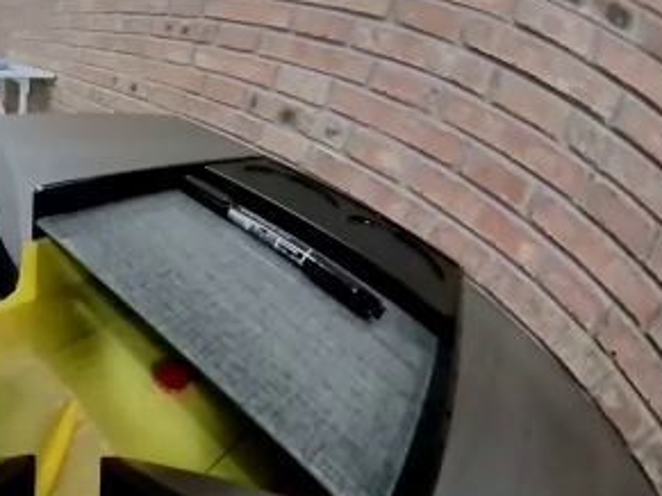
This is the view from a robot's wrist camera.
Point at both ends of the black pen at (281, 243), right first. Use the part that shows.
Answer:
(381, 315) and (183, 182)
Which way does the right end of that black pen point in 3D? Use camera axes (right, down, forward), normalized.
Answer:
(0.81, 0.54, -0.24)
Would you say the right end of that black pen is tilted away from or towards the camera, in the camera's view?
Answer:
Towards the camera.
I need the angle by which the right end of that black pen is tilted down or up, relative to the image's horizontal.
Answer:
Down by 34°.
